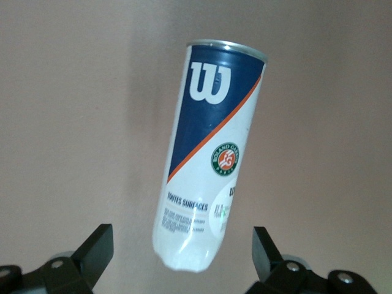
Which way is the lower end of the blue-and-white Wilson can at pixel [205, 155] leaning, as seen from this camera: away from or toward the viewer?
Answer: away
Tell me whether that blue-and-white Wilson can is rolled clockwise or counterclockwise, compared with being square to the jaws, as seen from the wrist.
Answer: CW
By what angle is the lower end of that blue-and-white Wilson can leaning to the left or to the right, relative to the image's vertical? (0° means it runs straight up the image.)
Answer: 13 degrees left
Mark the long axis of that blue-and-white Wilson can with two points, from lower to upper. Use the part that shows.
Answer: [179, 270] and [230, 42]
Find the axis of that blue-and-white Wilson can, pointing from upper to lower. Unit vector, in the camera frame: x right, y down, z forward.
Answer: [-0.20, 0.96, 0.18]
